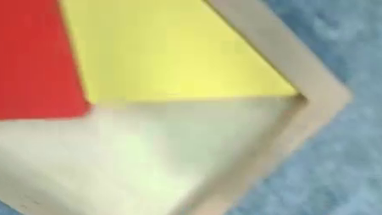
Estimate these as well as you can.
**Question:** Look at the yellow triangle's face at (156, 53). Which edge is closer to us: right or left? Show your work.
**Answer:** Normal (right, down, forward): (-0.12, 0.34, -0.93)
Result: The right edge

